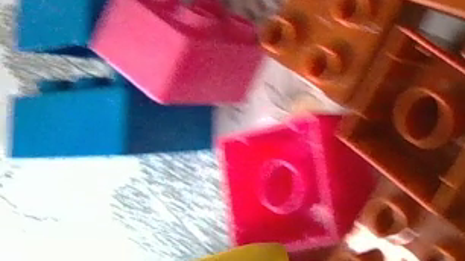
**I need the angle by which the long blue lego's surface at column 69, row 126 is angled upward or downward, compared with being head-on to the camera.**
1° down

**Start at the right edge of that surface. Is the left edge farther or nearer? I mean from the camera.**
farther

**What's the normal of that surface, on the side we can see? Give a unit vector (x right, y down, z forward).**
[-0.69, 0.03, -0.72]

